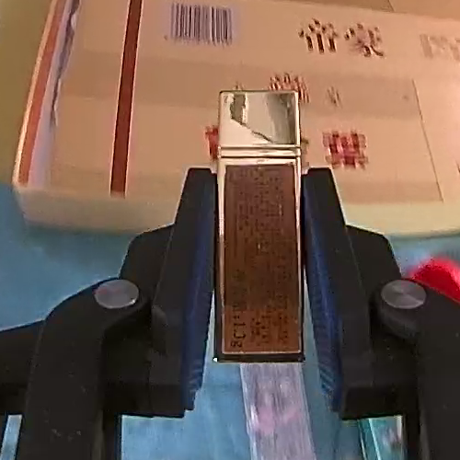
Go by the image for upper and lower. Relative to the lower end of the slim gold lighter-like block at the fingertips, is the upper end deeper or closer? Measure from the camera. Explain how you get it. Ends: upper [261, 89]; lower [260, 363]
Axis, lower to upper (right, down, forward): [0.03, -0.98, 0.21]
Result: Deeper
